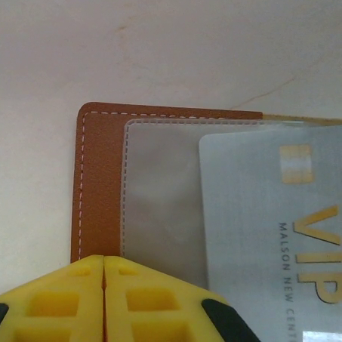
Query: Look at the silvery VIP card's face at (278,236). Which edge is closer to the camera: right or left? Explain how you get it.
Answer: Normal (right, down, forward): x=0.17, y=-0.05, z=-0.98
Result: left
